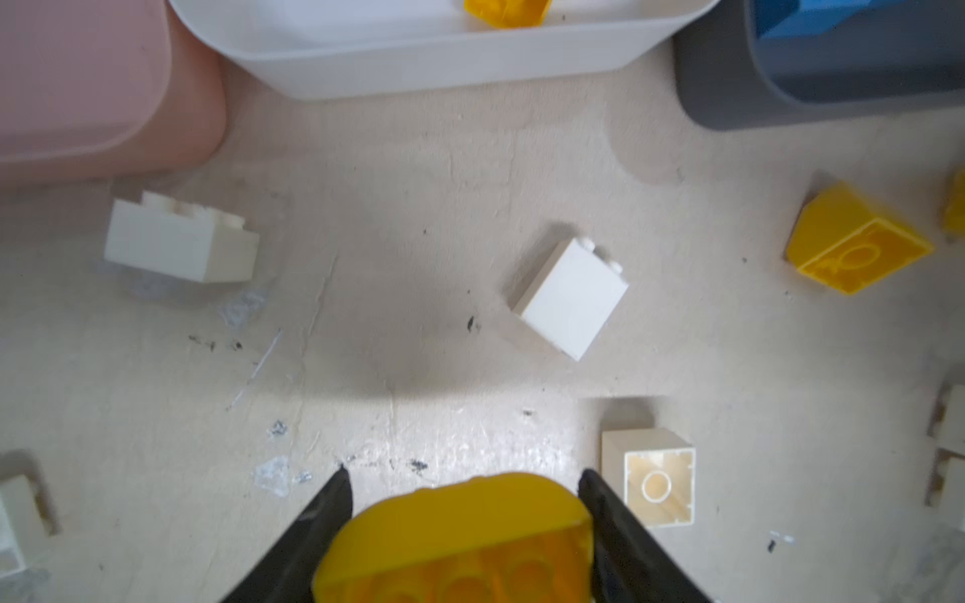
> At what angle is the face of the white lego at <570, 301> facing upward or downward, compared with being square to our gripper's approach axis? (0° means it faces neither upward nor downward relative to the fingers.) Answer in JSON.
{"direction": "up", "degrees": 24}
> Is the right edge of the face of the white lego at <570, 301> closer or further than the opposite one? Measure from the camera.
Further.
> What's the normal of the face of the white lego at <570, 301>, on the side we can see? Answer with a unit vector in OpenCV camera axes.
[0.15, 0.08, -0.99]
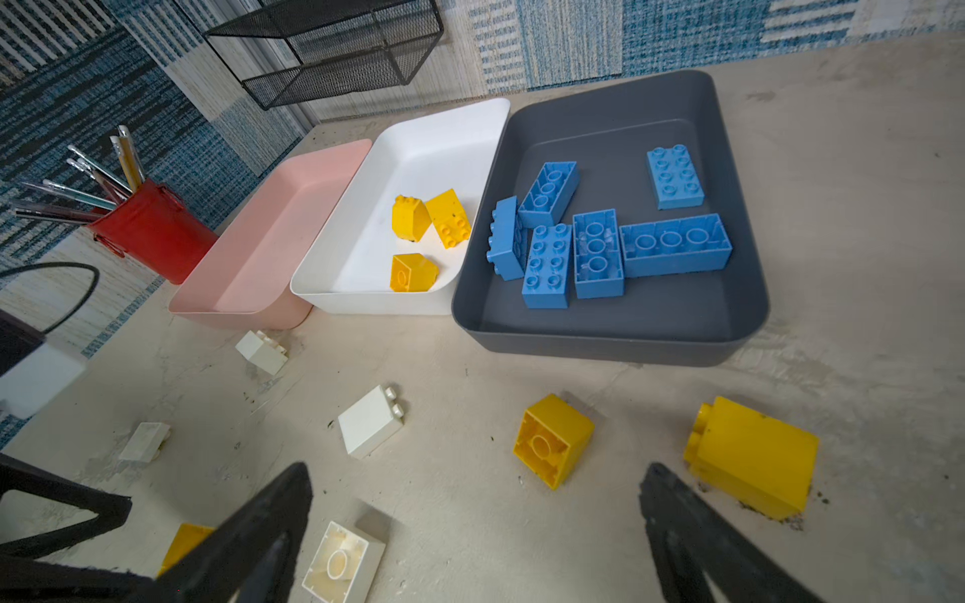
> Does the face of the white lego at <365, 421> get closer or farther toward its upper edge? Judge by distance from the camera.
Farther.
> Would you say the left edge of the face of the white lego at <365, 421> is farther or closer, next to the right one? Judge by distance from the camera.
Farther.
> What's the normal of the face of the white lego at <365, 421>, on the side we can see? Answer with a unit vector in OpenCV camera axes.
[-0.31, -0.57, -0.76]
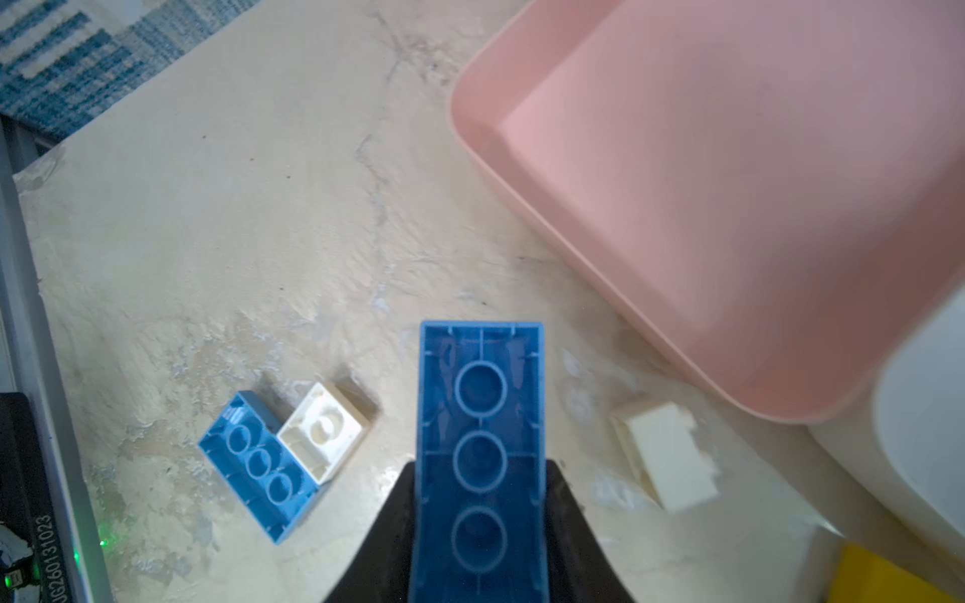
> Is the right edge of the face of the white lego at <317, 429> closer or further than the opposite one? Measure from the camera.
Closer.
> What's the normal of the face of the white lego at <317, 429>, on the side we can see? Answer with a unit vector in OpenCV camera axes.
[-0.12, -0.06, -0.99]
